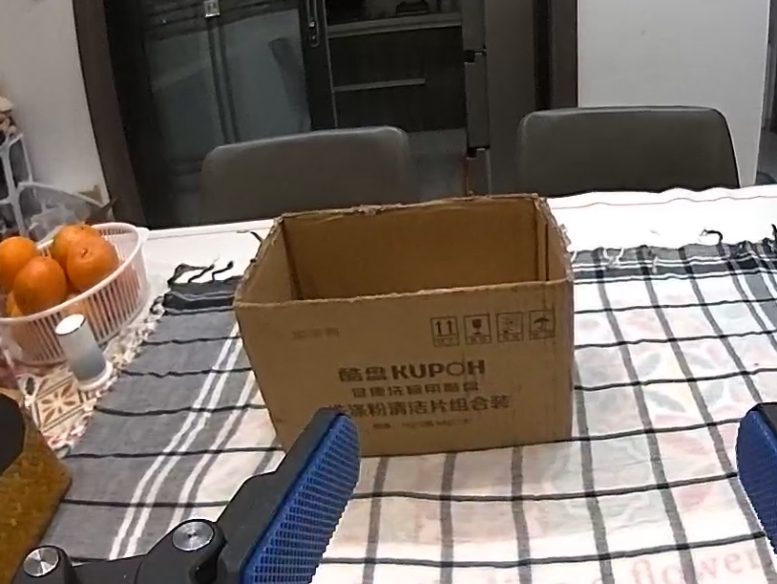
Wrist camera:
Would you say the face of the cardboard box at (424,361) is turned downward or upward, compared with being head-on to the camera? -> Downward
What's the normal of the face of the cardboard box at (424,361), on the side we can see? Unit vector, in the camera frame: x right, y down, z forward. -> x=-0.10, y=0.54, z=-0.84
